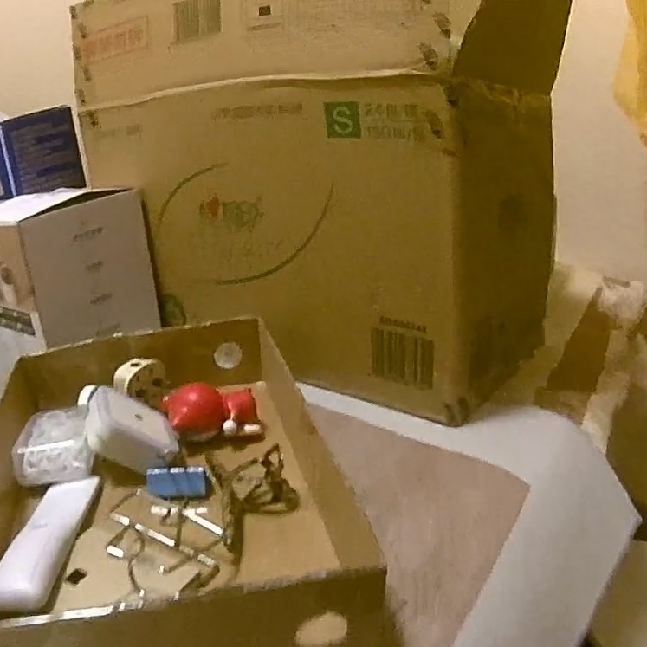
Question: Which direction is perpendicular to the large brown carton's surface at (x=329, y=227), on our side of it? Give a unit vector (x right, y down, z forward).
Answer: x=-0.55, y=0.31, z=-0.78

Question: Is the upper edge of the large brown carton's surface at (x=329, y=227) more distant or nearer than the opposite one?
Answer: nearer

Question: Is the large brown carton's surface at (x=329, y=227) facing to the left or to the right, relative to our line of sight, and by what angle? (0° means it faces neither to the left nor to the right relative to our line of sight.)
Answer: left by 33°

